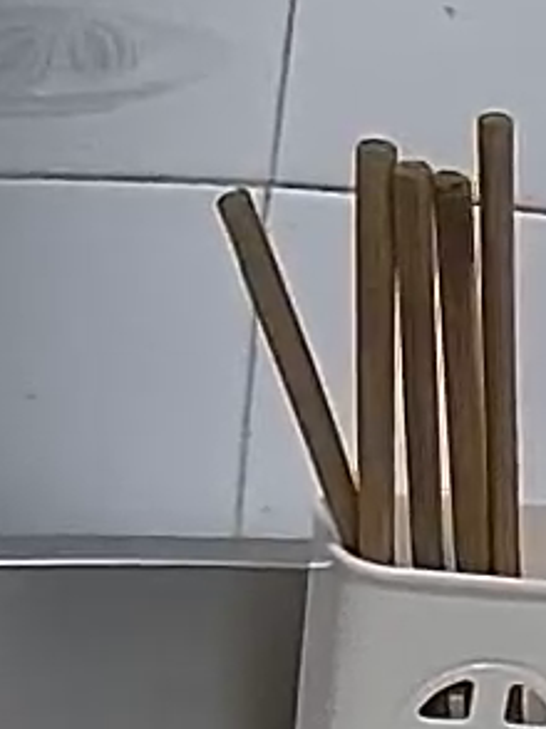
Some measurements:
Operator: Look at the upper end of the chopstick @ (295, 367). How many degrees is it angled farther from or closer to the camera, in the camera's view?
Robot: Closer by 25 degrees.
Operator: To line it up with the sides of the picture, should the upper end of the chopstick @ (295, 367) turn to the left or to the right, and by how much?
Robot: Turn it right by 20 degrees.
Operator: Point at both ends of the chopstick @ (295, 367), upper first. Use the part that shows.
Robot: (231, 189) and (359, 545)
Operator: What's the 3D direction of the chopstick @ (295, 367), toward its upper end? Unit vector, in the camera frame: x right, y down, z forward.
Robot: x=-0.31, y=-0.85, z=-0.42
